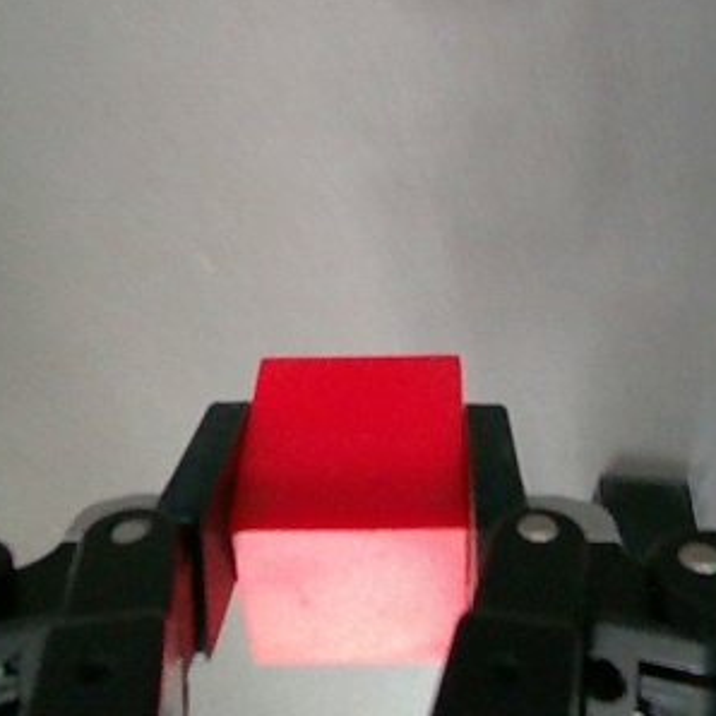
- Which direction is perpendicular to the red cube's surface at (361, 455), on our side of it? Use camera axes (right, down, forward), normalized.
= x=-0.06, y=-0.72, z=-0.70
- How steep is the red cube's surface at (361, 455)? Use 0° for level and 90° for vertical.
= 85°
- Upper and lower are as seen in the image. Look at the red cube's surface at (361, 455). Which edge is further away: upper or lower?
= the upper edge
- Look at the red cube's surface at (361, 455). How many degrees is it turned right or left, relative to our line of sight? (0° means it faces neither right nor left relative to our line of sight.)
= left by 4°
